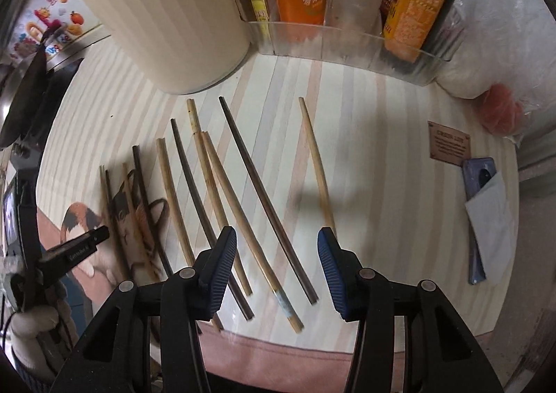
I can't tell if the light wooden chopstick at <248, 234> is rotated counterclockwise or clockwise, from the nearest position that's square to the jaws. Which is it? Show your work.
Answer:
Ends: upper <204, 131>; lower <301, 331>
Axis, lower to upper (right, down, forward): x=-0.45, y=-0.88, z=0.15
Fingers: x=-0.01, y=-0.34, z=0.94
Result: CCW.
